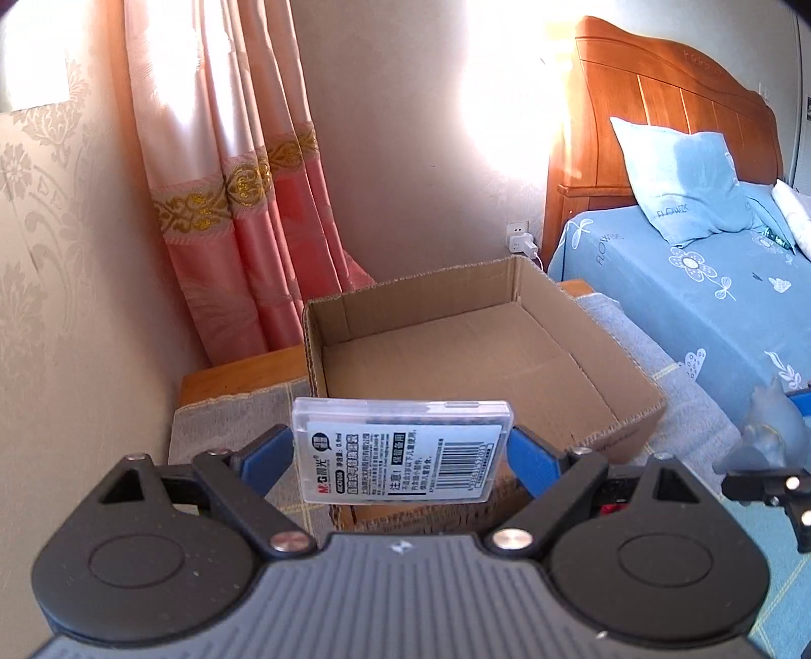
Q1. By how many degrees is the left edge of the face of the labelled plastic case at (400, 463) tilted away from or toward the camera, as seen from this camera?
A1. toward the camera by 4 degrees

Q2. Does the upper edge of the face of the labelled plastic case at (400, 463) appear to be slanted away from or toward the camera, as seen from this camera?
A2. toward the camera

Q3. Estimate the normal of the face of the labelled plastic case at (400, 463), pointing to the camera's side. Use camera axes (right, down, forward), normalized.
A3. x=0.06, y=0.27, z=-0.96

